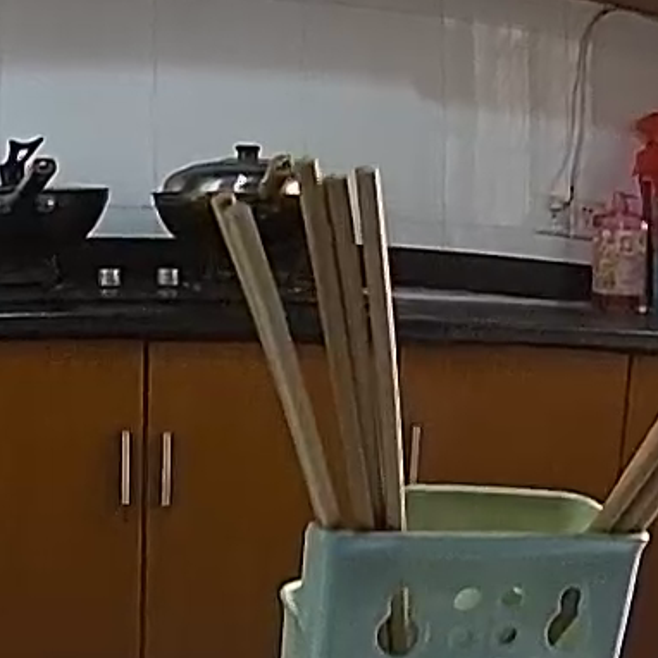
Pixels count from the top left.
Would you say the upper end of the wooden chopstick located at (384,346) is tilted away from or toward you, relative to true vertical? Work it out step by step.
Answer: Ends: upper (364,165); lower (397,528)
Axis, lower to upper (right, down, forward): (-0.10, -0.90, -0.42)
Up: (0.06, -1.00, -0.08)
Result: Toward
